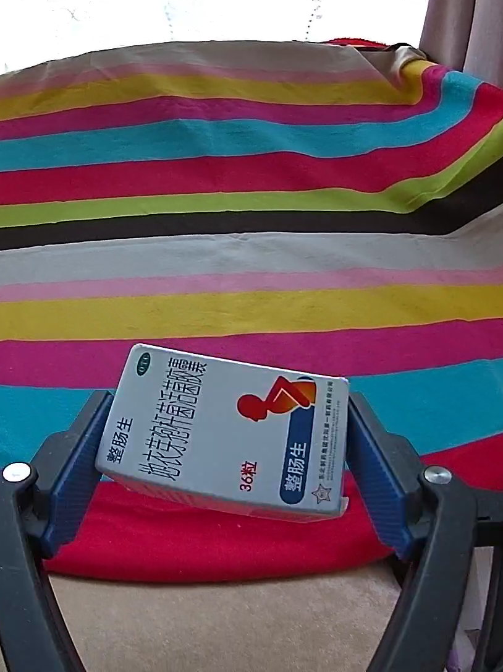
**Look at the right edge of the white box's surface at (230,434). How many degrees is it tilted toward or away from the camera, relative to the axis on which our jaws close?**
1° away

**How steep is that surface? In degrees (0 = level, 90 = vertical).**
10°

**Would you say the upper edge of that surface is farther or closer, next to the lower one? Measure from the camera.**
Farther

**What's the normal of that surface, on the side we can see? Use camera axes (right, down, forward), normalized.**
(0.07, -0.51, -0.86)

